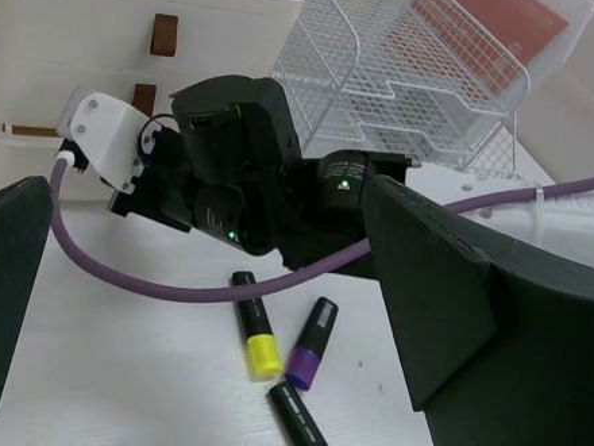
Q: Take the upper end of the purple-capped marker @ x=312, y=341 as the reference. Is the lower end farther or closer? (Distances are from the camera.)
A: closer
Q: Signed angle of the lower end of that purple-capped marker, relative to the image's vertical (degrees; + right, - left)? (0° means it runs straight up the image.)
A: -21
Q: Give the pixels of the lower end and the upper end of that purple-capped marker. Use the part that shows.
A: x=295, y=386 and x=329, y=299
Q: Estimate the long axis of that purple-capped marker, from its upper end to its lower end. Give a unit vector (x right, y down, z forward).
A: [-0.32, 0.58, -0.75]
